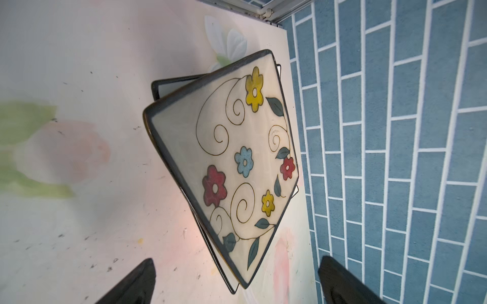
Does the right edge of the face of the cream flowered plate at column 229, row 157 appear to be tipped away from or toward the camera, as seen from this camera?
away
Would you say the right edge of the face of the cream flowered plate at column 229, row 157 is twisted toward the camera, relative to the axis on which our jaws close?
no
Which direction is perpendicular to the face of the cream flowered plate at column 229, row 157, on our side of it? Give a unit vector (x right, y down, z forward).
[0.80, -0.03, -0.59]
